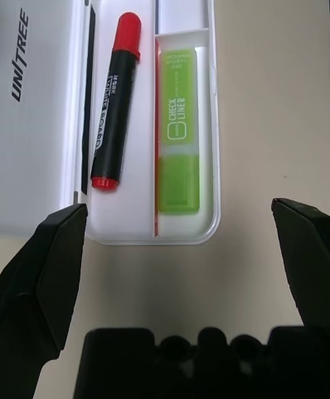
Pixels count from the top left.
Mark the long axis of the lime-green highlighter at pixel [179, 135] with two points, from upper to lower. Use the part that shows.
[179, 49] and [179, 214]
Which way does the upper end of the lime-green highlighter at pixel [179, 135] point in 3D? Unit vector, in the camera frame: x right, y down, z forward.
x=0.01, y=-0.98, z=0.18
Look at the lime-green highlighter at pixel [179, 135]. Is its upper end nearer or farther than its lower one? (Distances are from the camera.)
farther
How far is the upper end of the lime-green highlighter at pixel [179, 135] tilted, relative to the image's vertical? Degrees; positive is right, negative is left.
0
